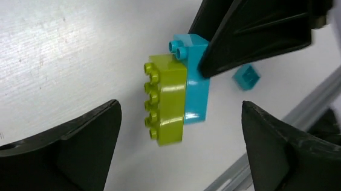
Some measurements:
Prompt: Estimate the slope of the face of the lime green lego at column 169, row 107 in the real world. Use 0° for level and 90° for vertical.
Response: 27°.

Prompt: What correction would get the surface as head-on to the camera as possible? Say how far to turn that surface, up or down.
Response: Turn it up by 29°.

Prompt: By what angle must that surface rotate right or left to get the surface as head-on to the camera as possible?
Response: Turn it left by 18°.

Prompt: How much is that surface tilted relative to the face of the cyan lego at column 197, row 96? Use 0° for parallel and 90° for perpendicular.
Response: 1°.

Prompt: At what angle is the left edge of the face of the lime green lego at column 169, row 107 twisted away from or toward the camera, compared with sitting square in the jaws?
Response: Toward by 21°.

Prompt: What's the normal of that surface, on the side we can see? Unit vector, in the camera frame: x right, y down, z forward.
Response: [0.28, 0.43, -0.86]

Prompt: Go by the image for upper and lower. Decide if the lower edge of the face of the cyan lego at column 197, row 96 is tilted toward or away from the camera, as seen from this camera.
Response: Away.

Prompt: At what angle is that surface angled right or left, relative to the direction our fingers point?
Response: Right by 24°.

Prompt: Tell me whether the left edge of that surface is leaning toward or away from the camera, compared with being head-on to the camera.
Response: Toward.

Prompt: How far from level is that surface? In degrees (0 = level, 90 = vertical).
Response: 26°.

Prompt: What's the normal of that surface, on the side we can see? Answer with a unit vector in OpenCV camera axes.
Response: [0.29, 0.42, -0.86]

